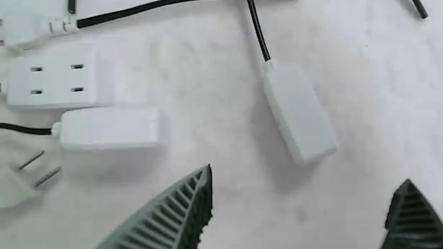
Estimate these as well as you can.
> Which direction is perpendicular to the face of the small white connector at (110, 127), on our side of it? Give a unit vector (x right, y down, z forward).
(-0.07, -0.15, -0.99)
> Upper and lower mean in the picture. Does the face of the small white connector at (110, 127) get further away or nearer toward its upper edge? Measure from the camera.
Further away
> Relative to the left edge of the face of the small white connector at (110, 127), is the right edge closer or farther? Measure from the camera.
Closer
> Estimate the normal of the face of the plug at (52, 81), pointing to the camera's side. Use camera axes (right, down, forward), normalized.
(-0.09, -0.08, -0.99)
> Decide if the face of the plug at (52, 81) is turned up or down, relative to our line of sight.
Up
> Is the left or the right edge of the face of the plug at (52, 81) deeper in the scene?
Left
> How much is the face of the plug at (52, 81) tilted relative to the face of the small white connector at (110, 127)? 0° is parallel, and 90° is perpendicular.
4°
